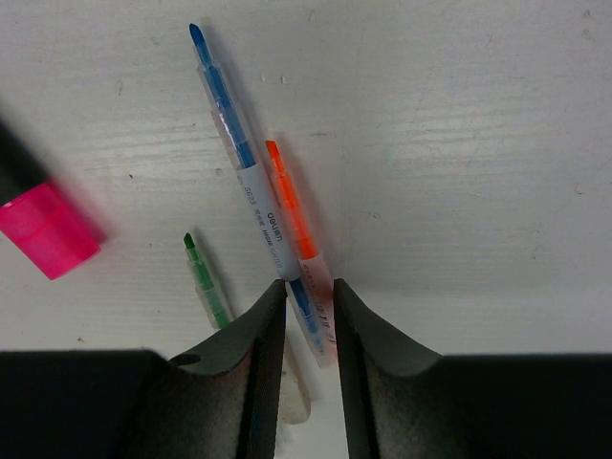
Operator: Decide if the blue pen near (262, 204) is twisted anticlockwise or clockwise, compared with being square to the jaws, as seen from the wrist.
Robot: Anticlockwise
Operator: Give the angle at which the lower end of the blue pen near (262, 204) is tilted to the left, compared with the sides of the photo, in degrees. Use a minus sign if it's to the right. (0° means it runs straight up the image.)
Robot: -22
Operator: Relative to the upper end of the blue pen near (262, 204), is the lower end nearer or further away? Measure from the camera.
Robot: Further away
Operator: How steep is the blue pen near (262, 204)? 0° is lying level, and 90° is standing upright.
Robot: 2 degrees
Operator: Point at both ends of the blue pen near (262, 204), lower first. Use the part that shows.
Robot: (326, 365) and (191, 24)
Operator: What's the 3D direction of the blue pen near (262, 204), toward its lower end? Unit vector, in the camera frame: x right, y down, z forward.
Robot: [0.30, 0.86, 0.41]
